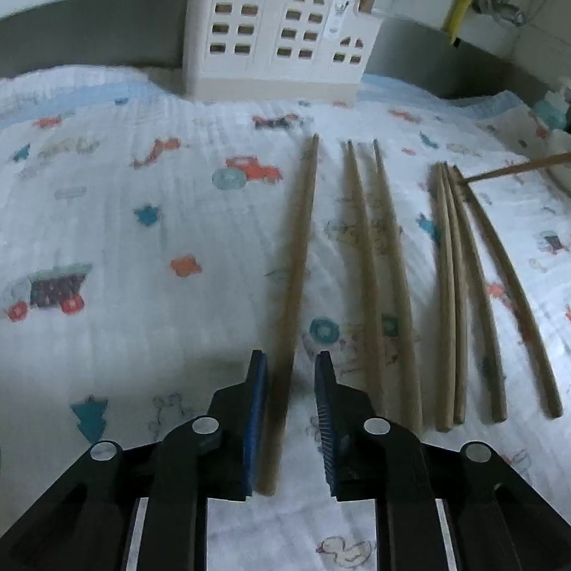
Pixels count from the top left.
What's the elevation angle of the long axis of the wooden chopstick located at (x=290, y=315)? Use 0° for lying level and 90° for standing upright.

1 degree.

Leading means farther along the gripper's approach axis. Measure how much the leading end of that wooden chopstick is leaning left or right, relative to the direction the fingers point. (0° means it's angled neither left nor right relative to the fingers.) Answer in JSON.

{"direction": "right", "degrees": 9}

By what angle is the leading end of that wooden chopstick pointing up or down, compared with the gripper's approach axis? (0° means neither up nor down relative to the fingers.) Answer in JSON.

{"direction": "up", "degrees": 36}

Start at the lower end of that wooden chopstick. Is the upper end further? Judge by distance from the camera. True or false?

True.

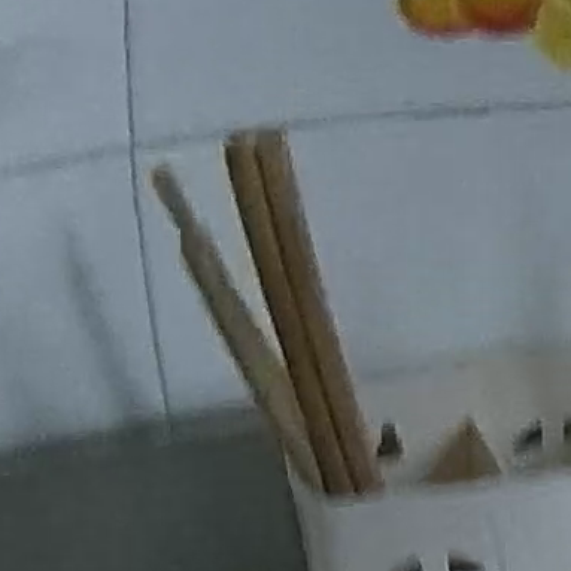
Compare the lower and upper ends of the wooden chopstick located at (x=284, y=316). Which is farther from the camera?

The lower end.

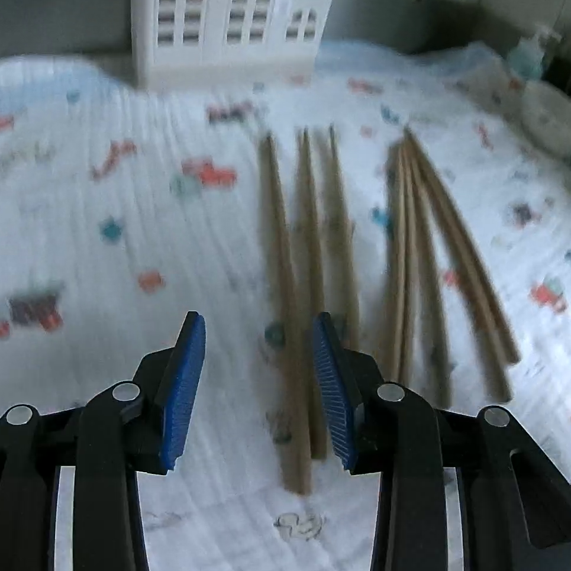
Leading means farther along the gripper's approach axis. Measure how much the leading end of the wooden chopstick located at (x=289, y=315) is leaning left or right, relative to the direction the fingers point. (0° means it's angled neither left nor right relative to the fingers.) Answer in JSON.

{"direction": "left", "degrees": 3}

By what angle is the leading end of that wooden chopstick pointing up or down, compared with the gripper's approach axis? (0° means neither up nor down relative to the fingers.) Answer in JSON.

{"direction": "up", "degrees": 35}

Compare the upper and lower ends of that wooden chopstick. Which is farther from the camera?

The upper end.

